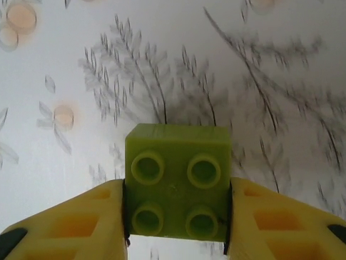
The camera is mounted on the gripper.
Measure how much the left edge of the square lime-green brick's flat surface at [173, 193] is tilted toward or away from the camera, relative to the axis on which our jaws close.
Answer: 3° away
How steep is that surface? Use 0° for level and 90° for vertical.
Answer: 7°
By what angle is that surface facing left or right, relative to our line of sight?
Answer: 3° left
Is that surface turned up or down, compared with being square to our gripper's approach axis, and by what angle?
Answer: 23° up
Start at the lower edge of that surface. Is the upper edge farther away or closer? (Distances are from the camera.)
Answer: closer
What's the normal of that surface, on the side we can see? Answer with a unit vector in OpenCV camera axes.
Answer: (-0.05, 0.18, -0.98)
